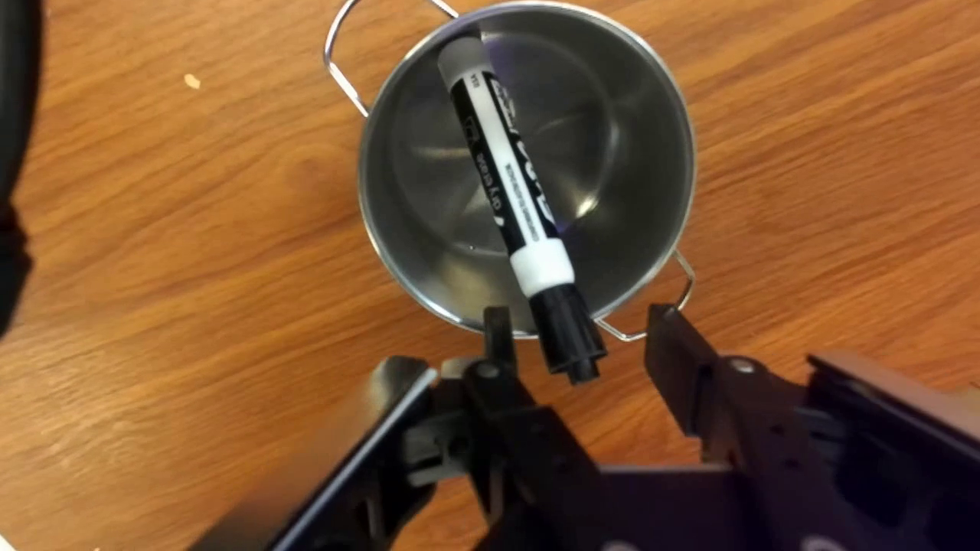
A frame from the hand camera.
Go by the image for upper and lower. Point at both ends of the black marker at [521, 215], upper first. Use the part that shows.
[452, 40] and [586, 381]

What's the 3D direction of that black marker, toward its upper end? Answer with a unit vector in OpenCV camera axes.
[-0.33, -0.91, 0.26]

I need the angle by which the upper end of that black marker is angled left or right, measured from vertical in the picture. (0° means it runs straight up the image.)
left by 21 degrees

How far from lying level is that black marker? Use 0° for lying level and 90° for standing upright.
36 degrees

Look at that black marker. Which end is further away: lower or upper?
upper

